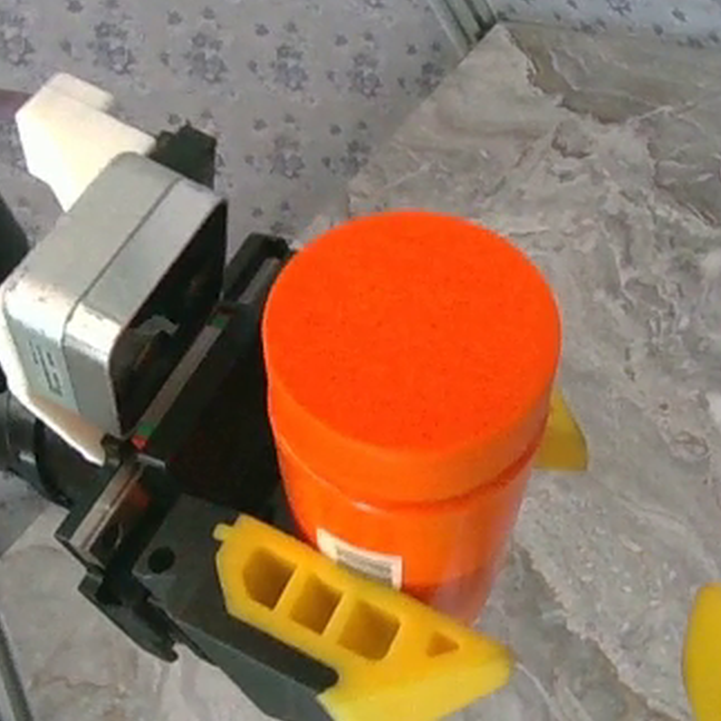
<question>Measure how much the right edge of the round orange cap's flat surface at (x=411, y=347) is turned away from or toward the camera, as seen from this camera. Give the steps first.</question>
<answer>Normal (right, down, forward): (0.02, -0.50, -0.87)
Result: 5° away from the camera</answer>
